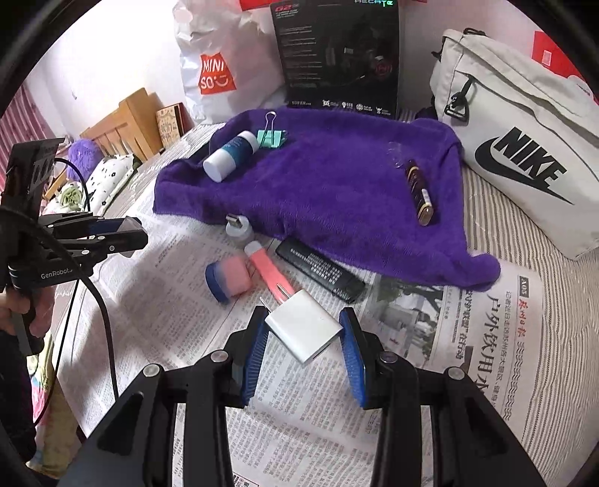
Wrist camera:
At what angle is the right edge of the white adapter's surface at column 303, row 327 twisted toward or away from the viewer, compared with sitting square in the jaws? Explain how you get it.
Normal (right, down, forward): x=-0.07, y=-0.58, z=-0.81
Line between the fingertips: x=1.00, y=0.00, z=-0.02
Result: Toward the viewer by 3°
